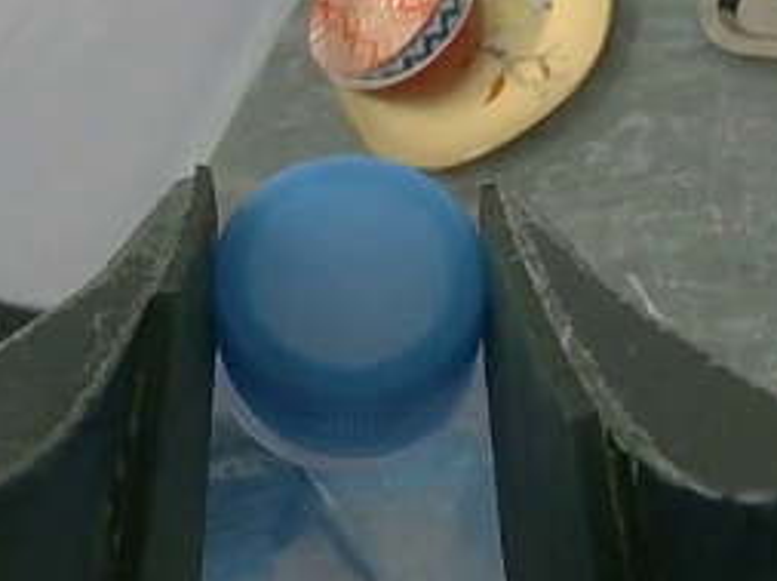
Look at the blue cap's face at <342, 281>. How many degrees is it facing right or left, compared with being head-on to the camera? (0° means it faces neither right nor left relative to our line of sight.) 2 degrees left
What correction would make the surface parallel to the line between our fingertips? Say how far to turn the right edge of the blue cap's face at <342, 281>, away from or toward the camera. 0 degrees
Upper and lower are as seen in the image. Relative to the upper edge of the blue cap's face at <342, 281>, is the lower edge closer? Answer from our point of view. Yes
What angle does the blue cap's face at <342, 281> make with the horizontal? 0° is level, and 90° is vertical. 31 degrees
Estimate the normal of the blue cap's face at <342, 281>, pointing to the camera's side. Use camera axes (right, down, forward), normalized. [0.00, -0.39, -0.92]
